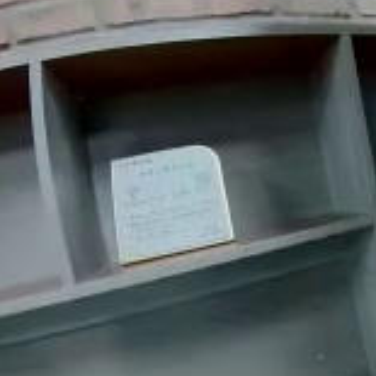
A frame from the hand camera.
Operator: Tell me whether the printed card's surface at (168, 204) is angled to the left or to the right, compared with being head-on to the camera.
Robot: left
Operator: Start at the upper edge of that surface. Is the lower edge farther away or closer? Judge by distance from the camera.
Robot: closer
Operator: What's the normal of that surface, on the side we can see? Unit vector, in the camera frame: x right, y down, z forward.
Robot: [-0.19, -0.36, -0.91]
